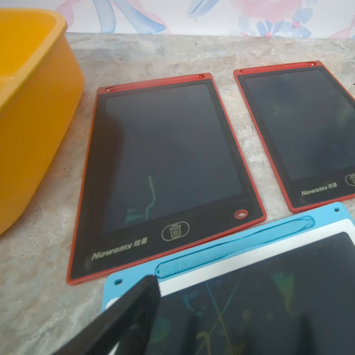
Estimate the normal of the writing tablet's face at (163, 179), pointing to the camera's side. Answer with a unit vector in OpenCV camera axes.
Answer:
(-0.24, -0.59, -0.77)
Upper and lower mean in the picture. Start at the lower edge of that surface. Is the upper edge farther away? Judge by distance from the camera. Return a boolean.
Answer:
true
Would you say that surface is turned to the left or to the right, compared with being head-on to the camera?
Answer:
to the left
